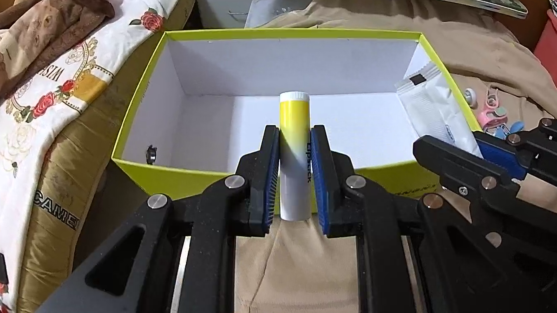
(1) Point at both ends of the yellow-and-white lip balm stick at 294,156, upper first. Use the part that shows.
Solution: 293,91 and 295,221
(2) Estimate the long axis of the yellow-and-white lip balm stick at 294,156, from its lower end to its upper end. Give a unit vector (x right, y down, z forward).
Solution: x=-0.01, y=-0.99, z=-0.17
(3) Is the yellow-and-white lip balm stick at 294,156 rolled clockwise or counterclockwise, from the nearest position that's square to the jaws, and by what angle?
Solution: 1 deg counterclockwise
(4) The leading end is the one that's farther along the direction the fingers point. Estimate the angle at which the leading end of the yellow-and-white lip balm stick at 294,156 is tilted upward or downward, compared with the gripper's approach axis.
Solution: 64 deg upward
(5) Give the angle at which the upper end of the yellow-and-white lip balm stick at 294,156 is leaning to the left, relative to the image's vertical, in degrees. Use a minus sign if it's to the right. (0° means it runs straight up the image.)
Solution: 1
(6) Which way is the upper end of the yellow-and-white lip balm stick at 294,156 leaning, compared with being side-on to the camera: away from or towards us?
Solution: towards us
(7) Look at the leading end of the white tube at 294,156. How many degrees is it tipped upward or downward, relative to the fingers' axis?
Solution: 64 deg upward
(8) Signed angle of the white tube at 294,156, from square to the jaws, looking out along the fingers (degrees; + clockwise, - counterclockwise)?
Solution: -1
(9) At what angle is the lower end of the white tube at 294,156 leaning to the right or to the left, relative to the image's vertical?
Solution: 1 deg to the right
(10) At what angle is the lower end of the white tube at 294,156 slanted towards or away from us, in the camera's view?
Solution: 10 deg away from us
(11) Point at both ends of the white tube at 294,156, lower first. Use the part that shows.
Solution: 295,220 and 293,91
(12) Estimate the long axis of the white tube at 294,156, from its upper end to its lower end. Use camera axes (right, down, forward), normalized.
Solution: x=0.01, y=0.99, z=0.16
